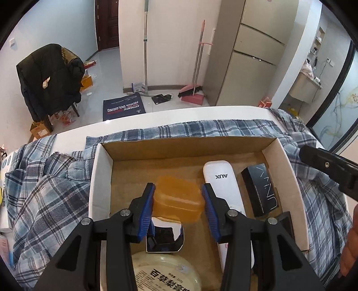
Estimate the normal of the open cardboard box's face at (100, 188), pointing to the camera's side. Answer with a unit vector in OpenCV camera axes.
(0.99, -0.08, 0.08)

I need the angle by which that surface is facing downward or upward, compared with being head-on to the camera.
2 degrees up.

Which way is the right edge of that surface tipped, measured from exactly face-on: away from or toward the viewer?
Away.

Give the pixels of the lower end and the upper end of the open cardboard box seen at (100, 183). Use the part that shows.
(100, 221) and (104, 145)

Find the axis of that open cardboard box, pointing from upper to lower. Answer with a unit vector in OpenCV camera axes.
(0.10, 0.88, -0.46)

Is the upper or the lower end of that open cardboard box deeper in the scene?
Upper.

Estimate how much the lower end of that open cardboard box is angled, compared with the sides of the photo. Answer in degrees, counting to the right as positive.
-3

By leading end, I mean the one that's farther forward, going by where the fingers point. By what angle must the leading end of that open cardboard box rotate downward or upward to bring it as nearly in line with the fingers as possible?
Turn it 49 degrees down.

